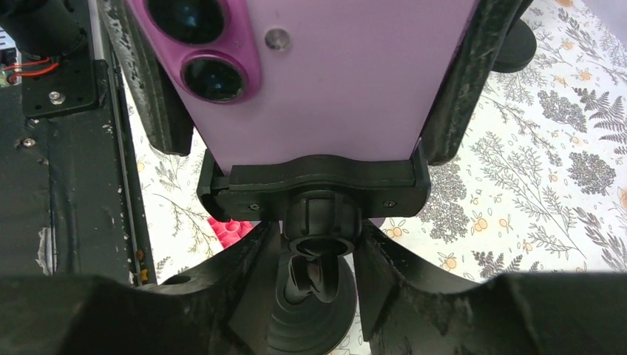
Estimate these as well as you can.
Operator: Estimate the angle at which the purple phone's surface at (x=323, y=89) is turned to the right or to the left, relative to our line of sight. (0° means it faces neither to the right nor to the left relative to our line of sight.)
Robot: right by 3 degrees
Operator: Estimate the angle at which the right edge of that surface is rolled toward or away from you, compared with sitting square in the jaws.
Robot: away by 1 degree
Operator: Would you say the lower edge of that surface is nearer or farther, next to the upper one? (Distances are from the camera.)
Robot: farther
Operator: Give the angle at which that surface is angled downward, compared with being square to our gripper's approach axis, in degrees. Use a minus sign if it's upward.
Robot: 7
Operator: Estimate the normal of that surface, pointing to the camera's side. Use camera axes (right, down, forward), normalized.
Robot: [0.02, 0.84, -0.55]
